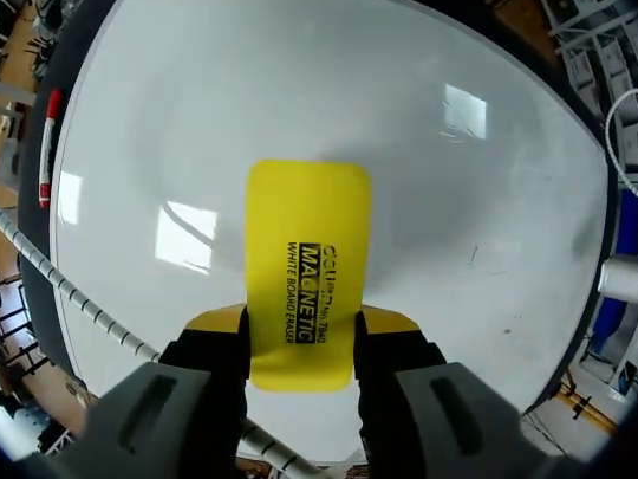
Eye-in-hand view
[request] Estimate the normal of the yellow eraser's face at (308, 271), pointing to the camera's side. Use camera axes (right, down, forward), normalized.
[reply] x=0.13, y=0.14, z=-0.98
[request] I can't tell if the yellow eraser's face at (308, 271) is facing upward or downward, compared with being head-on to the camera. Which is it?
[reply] Downward.
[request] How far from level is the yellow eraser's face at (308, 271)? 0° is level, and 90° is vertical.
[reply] 4°.
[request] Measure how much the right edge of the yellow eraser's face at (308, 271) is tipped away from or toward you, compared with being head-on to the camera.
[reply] 6° away from me.
